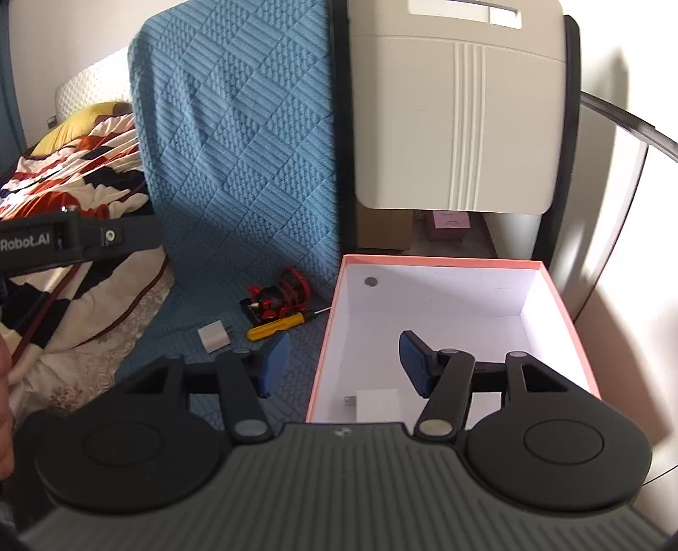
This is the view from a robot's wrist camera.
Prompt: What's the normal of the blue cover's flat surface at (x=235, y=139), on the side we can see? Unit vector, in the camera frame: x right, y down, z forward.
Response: (-0.20, 0.56, -0.80)

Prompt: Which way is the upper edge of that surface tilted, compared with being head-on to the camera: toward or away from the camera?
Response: Toward the camera

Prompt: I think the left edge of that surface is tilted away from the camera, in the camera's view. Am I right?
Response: Yes

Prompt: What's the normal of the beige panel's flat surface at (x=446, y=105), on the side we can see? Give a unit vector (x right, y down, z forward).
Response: (-0.11, 0.55, -0.83)

